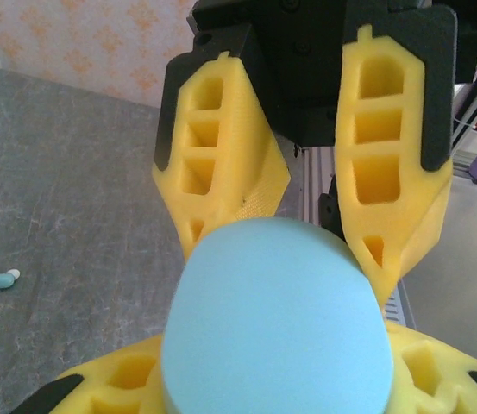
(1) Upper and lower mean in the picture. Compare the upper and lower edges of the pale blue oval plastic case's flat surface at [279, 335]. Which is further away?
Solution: Upper
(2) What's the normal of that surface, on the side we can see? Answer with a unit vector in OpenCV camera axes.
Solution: x=-0.06, y=-0.66, z=-0.74
